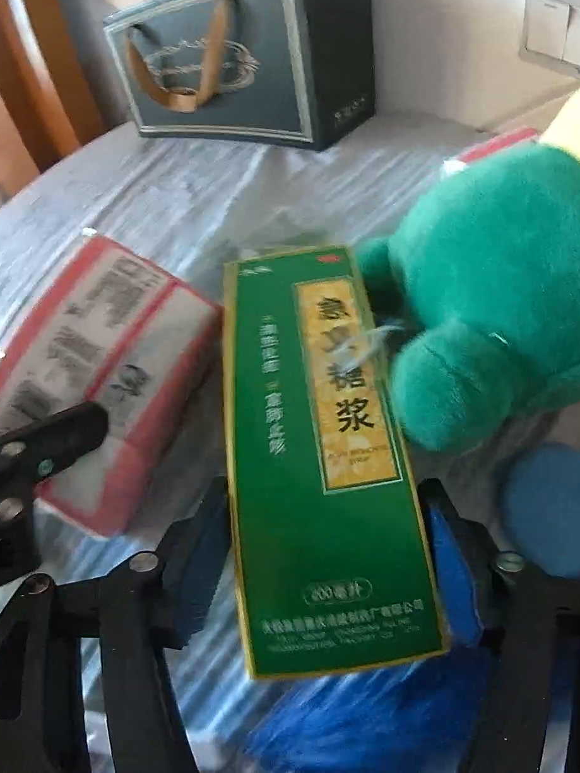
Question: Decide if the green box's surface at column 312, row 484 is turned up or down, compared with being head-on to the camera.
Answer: up

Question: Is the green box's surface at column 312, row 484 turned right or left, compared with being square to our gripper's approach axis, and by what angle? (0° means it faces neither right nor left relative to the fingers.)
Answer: left by 3 degrees

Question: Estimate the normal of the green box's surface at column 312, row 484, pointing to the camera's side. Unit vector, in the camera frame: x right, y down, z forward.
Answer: x=-0.13, y=-0.46, z=-0.88

